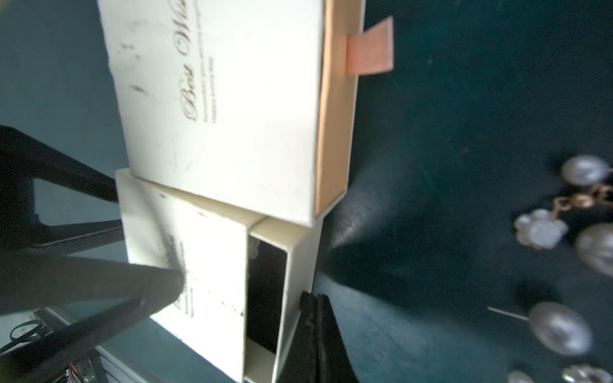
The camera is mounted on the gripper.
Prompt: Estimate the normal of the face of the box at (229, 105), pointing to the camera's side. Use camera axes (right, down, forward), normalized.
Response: x=-0.41, y=0.24, z=-0.88

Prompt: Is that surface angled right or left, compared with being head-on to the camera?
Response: Left.

